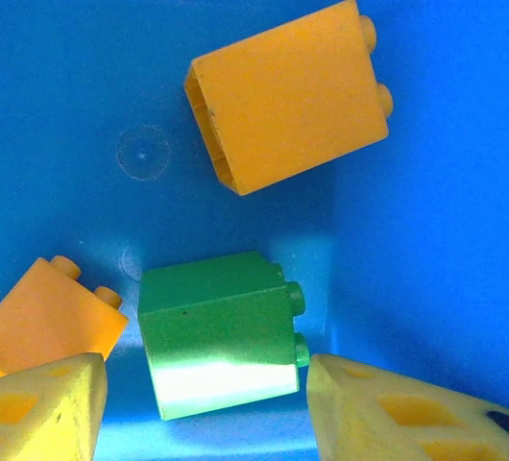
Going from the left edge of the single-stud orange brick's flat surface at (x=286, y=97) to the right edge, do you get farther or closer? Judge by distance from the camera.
Farther
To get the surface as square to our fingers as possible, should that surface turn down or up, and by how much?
Turn it down by 15°
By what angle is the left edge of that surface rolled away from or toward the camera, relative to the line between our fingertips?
Toward by 7°
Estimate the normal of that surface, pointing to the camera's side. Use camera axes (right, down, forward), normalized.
x=0.24, y=0.24, z=-0.94
